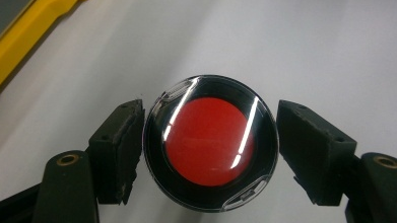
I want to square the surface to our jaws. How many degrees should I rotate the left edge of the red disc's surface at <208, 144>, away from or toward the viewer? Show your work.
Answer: Normal (right, down, forward): [0.05, -0.24, -0.97]
Line between the fingertips: [1.00, 0.00, 0.03]
Result: Turn it away from the viewer by 1 degree
